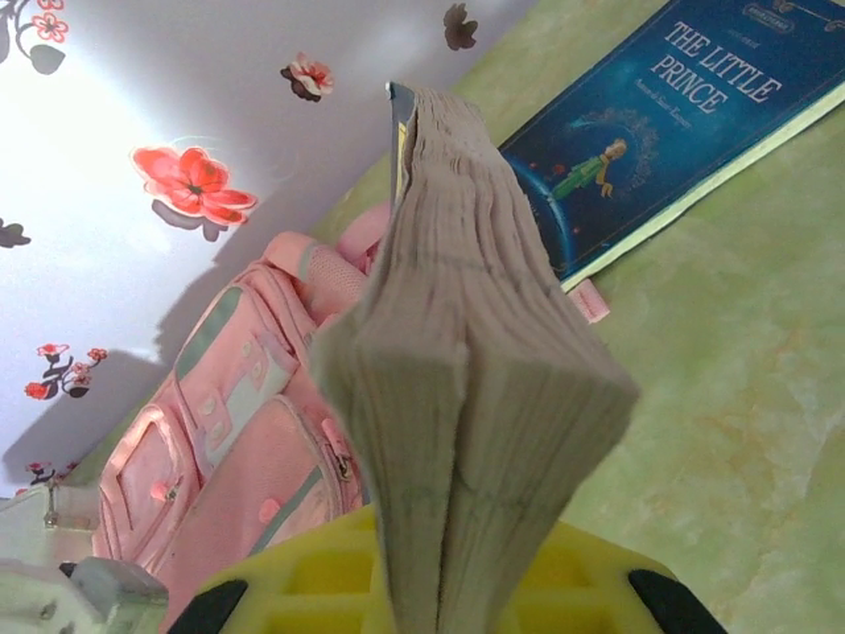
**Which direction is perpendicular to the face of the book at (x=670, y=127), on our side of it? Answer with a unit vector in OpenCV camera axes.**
(-0.62, -0.40, -0.67)

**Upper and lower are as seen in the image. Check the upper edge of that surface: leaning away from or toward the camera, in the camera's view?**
Away from the camera.

